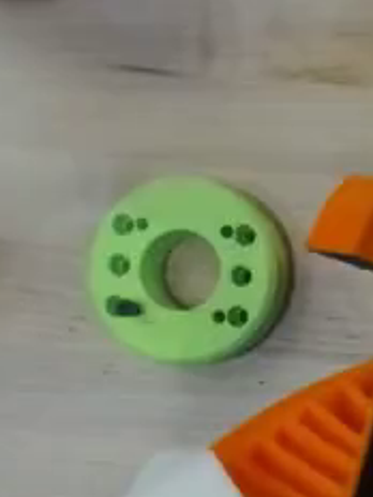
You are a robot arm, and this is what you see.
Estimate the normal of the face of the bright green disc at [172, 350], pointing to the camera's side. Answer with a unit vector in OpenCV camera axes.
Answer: (-0.45, -0.10, -0.89)
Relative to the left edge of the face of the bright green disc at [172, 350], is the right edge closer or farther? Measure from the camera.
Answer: Closer.
